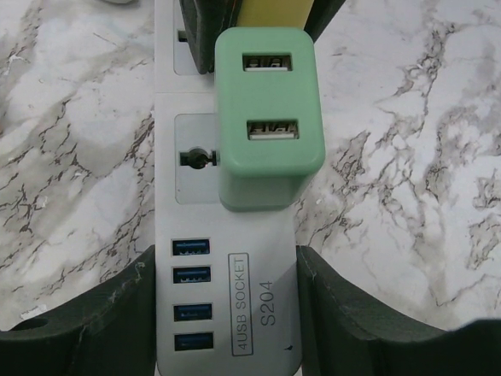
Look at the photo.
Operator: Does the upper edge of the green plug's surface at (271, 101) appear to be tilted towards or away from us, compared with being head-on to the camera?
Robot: away from us
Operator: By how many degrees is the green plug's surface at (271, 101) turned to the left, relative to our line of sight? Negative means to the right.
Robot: -8
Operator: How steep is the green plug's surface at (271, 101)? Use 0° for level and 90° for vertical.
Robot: 13 degrees
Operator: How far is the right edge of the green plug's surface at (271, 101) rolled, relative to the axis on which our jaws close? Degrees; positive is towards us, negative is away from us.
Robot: -4
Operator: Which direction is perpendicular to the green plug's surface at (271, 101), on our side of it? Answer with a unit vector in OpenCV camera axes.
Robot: (0.07, -0.25, -0.97)
